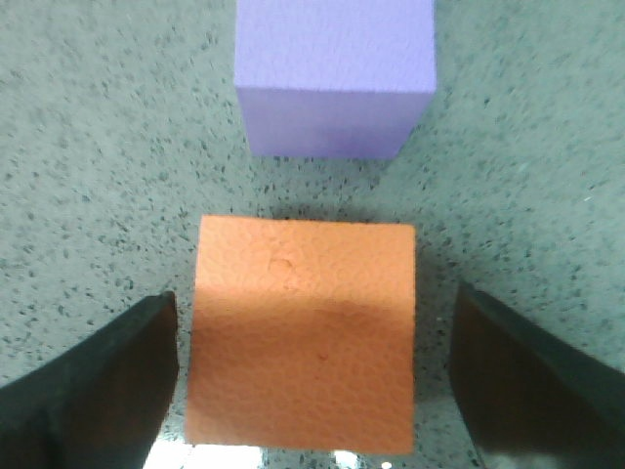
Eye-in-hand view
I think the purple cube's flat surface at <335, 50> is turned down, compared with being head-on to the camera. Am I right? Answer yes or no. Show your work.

Normal (right, down, forward): (0.02, -0.15, -0.99)
Result: no

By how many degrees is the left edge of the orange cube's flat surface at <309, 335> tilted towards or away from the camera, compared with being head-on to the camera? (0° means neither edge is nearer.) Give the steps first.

Normal (right, down, forward): (0.03, -0.19, -0.98)
Result: towards the camera by 1°

